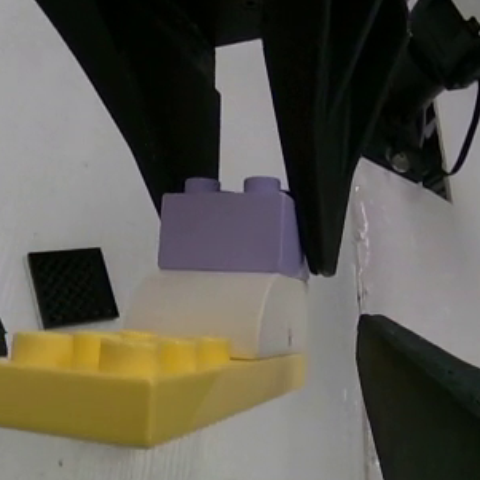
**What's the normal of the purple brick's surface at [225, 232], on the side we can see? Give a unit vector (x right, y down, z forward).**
(-0.32, -0.18, -0.93)

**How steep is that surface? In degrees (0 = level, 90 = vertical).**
55°

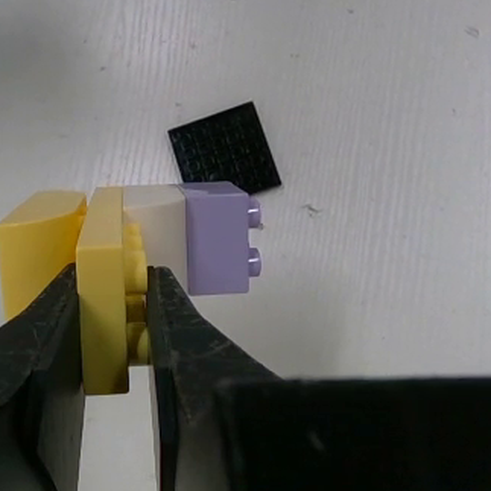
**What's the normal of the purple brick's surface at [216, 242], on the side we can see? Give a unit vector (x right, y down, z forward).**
(0.28, 0.17, -0.94)

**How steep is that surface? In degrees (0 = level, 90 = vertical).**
27°

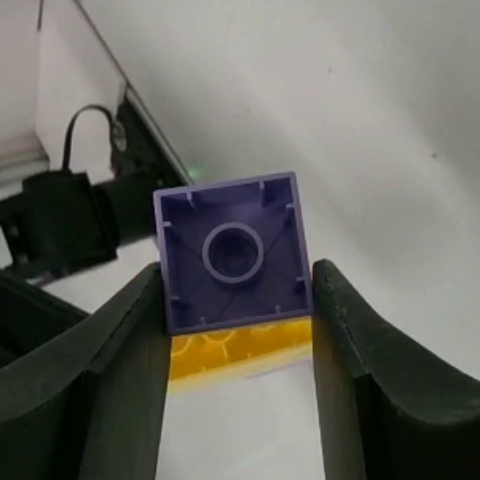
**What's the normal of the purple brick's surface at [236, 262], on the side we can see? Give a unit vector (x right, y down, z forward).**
(0.00, -0.32, -0.95)

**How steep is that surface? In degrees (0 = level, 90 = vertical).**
69°

